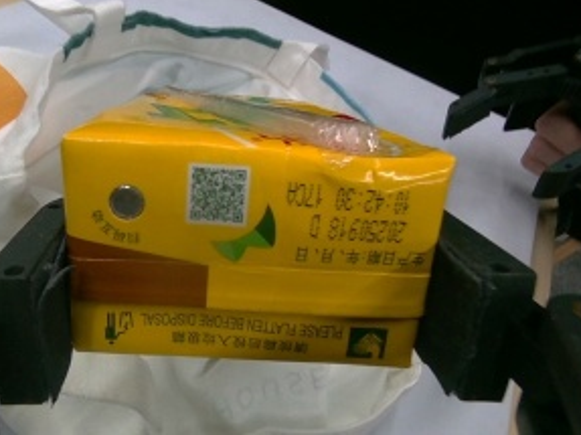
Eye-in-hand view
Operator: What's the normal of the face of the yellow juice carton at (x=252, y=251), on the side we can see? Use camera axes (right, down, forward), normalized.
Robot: [0.17, 0.34, -0.93]
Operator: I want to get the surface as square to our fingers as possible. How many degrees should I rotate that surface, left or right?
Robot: turn it right by 2 deg
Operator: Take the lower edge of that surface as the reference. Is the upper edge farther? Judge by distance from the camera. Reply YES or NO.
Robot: NO
